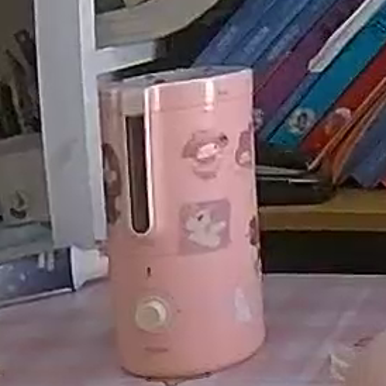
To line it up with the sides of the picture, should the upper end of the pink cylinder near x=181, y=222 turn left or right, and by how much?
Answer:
Turn it right by 4°.
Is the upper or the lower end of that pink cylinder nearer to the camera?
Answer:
The upper end.
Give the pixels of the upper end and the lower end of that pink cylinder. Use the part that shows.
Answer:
x=174, y=71 and x=194, y=375
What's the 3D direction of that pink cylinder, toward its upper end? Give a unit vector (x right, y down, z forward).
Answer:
x=-0.10, y=-0.98, z=-0.19
